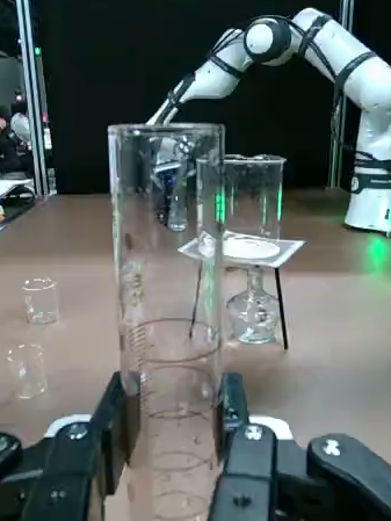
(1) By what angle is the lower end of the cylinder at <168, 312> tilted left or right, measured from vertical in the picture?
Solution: Right by 3°.
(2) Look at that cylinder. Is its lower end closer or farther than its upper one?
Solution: Farther.
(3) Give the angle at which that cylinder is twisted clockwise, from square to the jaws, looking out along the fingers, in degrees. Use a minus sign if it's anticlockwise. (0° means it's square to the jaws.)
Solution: -1
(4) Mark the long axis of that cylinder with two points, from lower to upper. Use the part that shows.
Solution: <178, 520> and <160, 124>
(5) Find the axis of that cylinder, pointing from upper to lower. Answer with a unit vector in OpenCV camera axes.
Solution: x=0.03, y=0.97, z=0.25
